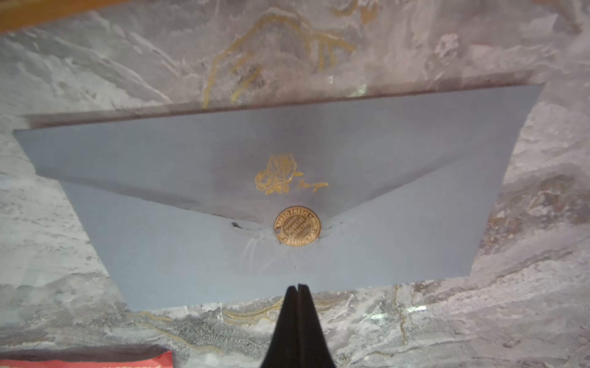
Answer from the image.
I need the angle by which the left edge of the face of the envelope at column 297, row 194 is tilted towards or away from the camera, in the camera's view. towards the camera by 5 degrees
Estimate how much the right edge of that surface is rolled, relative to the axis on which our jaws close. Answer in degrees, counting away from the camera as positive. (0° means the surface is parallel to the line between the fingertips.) 4
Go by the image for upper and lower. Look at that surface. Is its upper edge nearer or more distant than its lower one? nearer
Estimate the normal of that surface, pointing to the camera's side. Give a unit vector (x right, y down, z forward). x=0.06, y=0.42, z=-0.91
